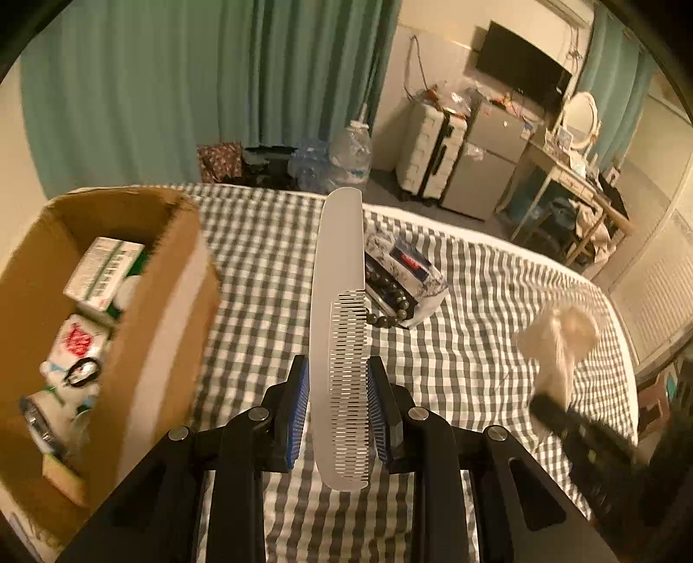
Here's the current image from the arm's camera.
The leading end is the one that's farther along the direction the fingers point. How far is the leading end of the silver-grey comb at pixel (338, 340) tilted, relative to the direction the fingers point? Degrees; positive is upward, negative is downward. 55
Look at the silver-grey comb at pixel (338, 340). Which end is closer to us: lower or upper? lower
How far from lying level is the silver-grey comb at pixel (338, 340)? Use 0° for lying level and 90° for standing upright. 16°
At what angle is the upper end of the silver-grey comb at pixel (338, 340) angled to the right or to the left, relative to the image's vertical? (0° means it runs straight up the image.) 0°
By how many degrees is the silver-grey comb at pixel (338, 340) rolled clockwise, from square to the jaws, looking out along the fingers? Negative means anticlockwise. 0
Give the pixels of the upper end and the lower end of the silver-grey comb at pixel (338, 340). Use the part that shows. (337, 187) and (339, 492)
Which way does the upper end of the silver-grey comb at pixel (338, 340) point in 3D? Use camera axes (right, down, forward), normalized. (-0.02, -0.92, 0.38)
